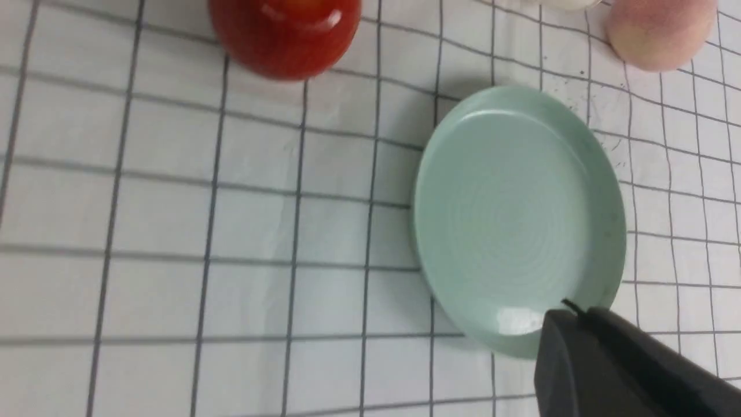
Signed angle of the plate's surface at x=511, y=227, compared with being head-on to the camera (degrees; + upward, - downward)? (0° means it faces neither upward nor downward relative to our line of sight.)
11
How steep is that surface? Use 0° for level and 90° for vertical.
2°.
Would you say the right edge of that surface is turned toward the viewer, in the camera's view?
No.
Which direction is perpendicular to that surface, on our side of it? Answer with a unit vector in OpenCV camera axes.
[0.41, -0.18, -0.89]
